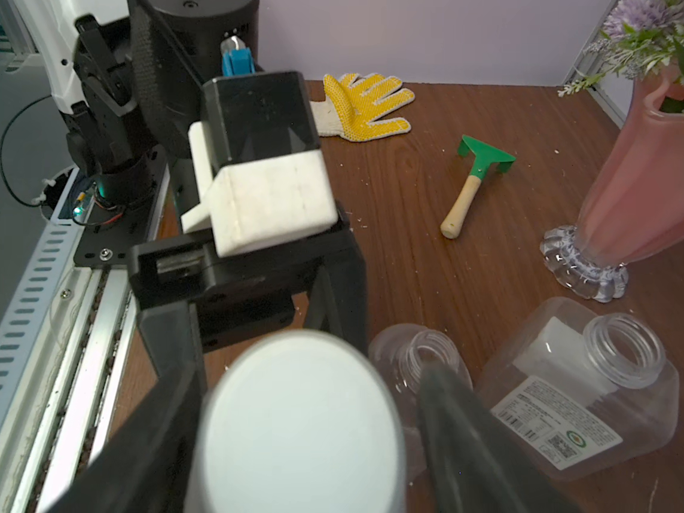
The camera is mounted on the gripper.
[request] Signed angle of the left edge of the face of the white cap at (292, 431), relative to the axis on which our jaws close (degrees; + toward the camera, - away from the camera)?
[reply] 4
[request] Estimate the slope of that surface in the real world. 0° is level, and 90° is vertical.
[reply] 6 deg
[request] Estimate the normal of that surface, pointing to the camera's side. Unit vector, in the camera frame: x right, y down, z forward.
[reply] (0.17, -0.45, -0.88)
